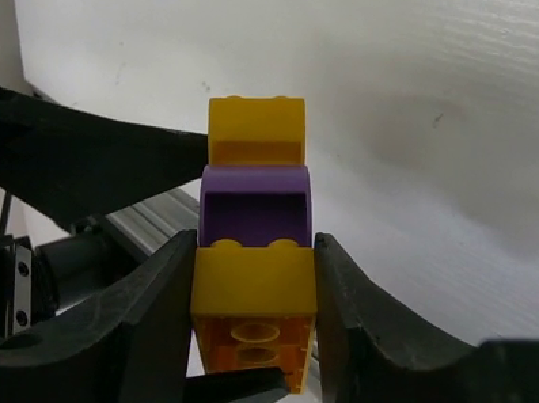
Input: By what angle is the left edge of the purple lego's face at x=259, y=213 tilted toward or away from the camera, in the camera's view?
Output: 0 degrees
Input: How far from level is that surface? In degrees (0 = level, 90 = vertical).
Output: 60 degrees
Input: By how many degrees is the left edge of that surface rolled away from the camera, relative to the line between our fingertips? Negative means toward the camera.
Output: -3
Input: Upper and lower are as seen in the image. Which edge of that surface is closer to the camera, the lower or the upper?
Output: lower
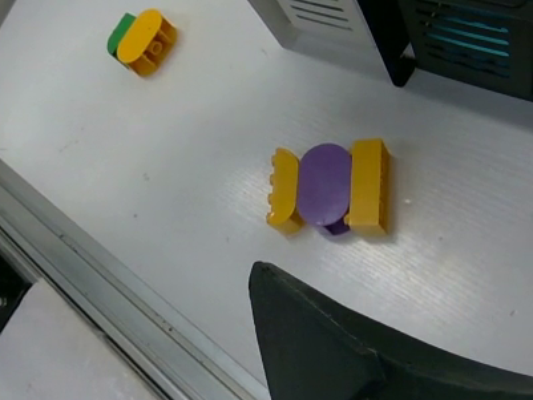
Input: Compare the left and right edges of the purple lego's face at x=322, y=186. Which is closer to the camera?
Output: right
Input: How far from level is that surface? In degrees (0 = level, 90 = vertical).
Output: 0 degrees
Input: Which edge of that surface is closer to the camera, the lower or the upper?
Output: lower
